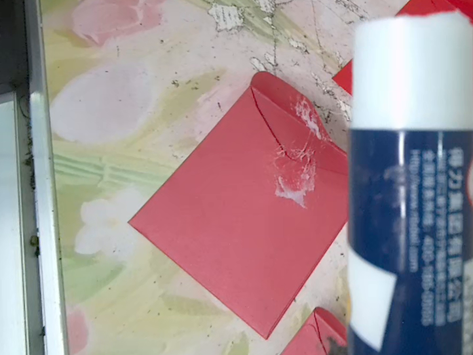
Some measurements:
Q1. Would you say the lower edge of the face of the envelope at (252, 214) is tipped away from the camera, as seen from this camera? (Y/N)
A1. N

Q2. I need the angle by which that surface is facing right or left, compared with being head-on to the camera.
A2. 15° left

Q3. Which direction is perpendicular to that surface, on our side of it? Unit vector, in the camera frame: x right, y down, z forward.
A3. [-0.27, -0.29, -0.92]

